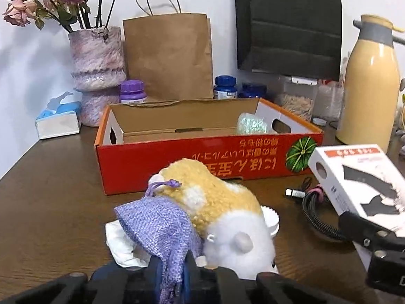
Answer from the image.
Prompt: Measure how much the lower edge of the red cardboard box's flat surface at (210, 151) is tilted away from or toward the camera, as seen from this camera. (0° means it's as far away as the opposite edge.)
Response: away from the camera by 28 deg

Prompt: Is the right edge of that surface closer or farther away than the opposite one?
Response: farther away

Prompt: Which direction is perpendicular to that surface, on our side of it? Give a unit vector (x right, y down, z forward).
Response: x=0.26, y=0.44, z=-0.86

